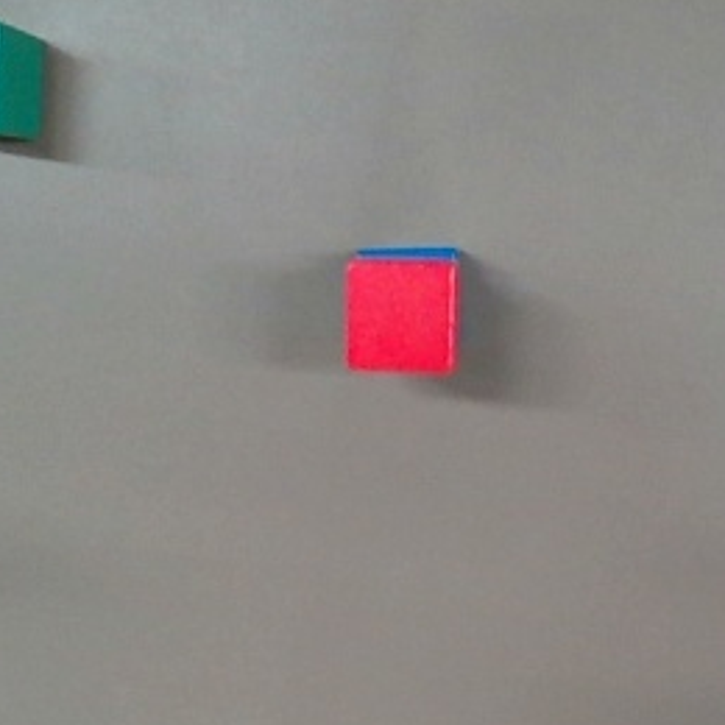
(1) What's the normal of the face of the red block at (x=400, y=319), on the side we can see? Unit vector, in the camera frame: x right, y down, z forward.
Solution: [-0.23, 0.10, -0.97]
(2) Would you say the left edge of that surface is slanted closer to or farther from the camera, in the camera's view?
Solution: farther
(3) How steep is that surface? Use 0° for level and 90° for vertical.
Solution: 6°
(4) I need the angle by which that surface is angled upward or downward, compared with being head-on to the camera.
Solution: down by 4°
